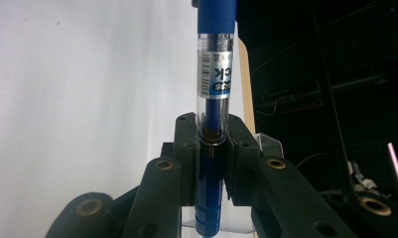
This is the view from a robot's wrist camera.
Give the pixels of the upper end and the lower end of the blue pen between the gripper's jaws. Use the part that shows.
218,0 and 207,236
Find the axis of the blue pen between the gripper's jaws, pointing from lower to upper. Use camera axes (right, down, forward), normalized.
x=0.03, y=-0.96, z=-0.27
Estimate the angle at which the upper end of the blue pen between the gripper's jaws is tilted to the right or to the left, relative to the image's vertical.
3 deg right
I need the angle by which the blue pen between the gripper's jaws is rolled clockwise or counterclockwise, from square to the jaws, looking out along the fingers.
0 deg
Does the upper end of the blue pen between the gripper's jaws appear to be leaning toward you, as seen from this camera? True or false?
true
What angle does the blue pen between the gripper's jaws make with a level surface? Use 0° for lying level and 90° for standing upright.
23 deg
